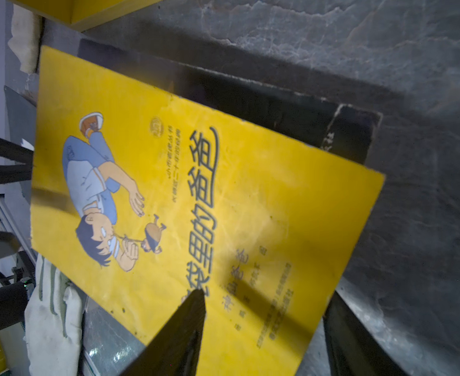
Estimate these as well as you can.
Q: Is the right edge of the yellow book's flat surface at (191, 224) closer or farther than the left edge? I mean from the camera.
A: closer
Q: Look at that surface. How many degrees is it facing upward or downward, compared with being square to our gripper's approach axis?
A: upward by 19 deg
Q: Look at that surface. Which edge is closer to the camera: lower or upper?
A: the upper edge
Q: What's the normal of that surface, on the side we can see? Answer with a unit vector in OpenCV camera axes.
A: [-0.53, 0.15, -0.84]
